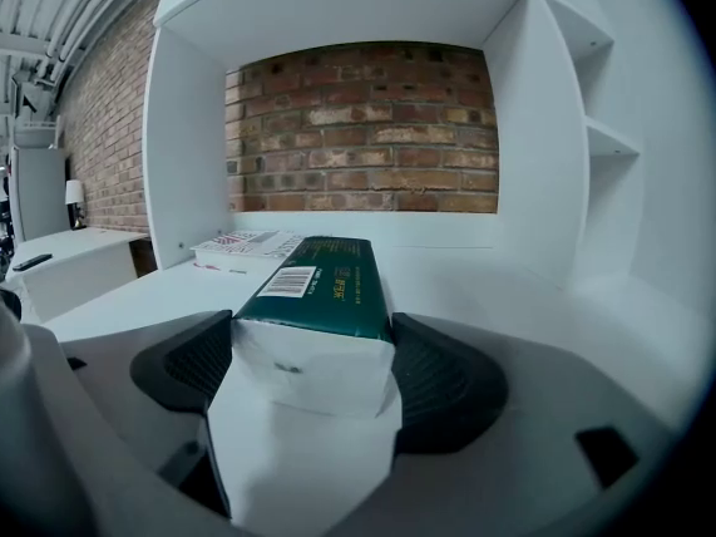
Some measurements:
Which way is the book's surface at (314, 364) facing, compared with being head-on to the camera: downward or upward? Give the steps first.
Normal (right, down, forward): x=0.06, y=0.32, z=-0.95
Result: downward
